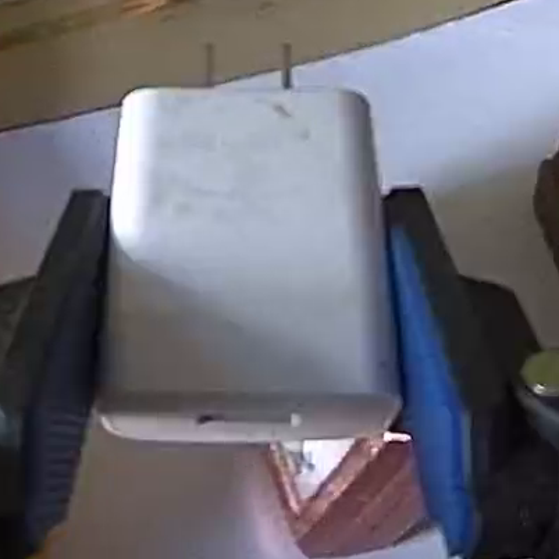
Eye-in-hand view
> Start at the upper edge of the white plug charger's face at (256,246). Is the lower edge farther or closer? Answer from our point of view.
Closer.
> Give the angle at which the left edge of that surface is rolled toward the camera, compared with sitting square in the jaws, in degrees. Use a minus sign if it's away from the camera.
-1
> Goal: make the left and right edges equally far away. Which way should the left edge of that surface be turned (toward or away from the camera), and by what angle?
Turn it 1° away from the camera.
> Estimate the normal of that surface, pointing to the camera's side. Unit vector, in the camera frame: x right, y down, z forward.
[0.04, -0.35, -0.94]
